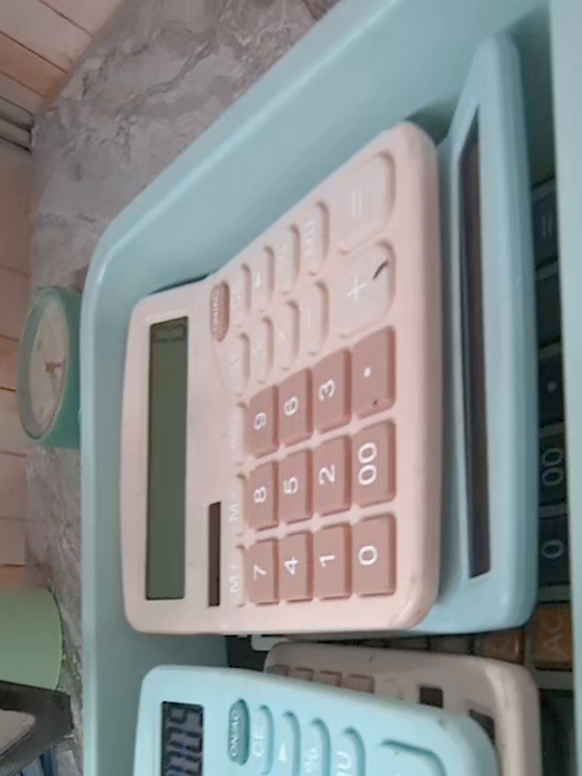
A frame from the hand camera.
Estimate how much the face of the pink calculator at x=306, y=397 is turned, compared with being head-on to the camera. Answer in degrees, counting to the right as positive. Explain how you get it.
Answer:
Normal (right, down, forward): x=-0.82, y=-0.21, z=-0.52
Result: -56
